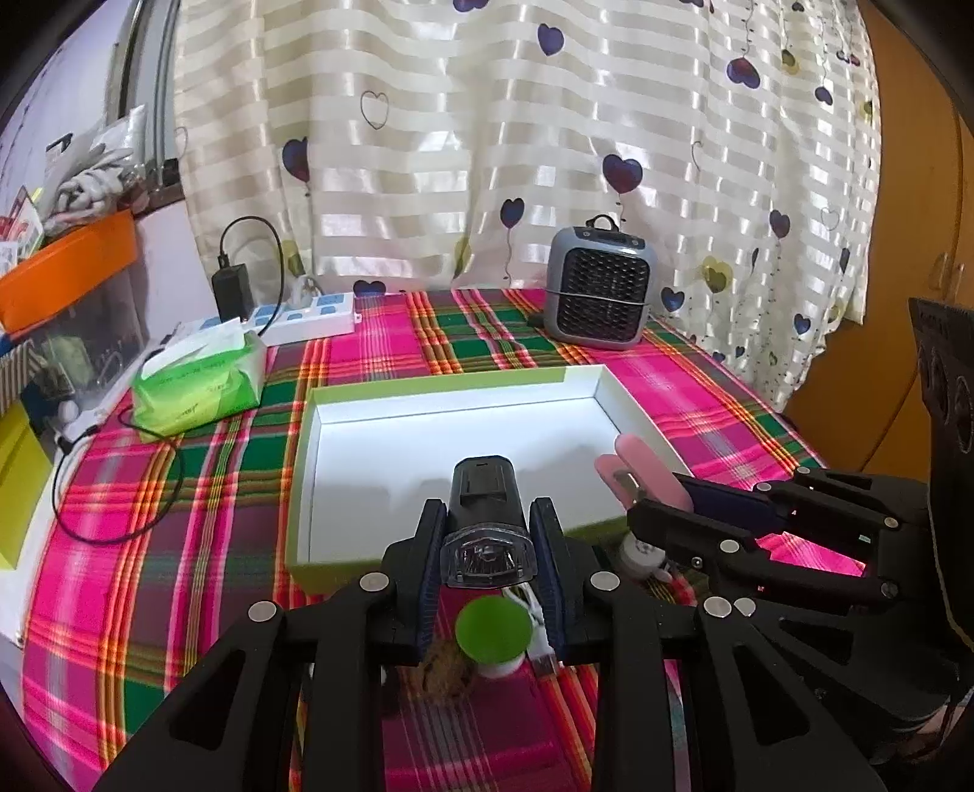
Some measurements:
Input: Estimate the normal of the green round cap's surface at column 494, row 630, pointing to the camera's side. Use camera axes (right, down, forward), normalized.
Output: [0.07, -0.81, -0.59]
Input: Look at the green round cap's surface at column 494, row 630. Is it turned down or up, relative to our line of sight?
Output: Up.
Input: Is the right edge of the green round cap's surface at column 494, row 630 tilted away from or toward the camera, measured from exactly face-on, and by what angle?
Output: 5 degrees away.
